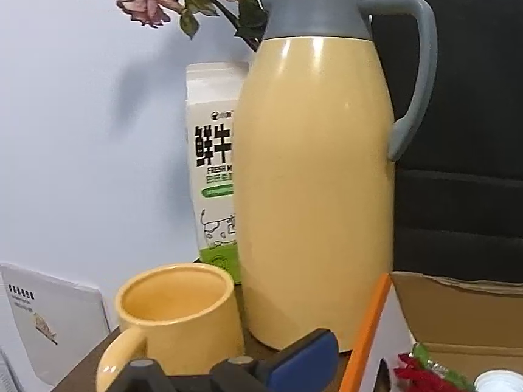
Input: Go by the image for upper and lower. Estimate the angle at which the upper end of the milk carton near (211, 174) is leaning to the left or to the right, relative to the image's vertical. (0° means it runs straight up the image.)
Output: 3° to the left
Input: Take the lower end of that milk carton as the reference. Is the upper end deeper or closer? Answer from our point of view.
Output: closer
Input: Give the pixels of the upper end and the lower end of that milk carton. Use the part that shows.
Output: (211, 60) and (223, 287)
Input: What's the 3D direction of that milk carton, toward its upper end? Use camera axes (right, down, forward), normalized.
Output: [-0.06, -0.97, -0.22]
